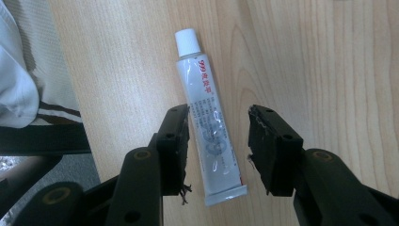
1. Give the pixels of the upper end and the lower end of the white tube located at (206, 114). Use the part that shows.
(184, 29) and (229, 200)
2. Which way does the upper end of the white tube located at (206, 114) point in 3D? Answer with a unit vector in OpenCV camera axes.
(-0.26, -0.93, -0.25)
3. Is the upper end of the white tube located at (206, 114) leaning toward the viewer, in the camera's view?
Yes.
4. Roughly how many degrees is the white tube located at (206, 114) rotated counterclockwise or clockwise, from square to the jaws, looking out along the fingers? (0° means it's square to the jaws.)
CCW by 15 degrees.
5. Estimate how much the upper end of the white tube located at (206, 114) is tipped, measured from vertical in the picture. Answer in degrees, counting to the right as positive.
-15
